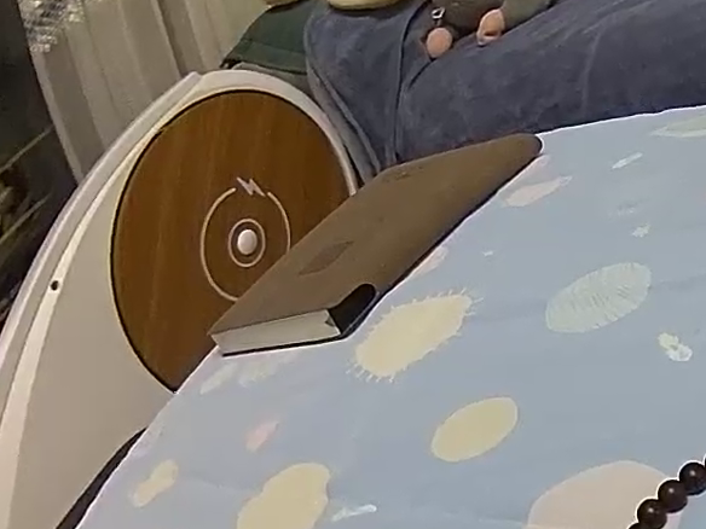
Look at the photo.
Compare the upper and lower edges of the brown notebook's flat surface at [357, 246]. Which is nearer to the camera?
lower
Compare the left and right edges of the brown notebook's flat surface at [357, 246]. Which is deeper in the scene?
left
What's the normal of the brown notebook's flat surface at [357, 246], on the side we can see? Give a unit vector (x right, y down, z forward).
[-0.46, -0.84, -0.30]
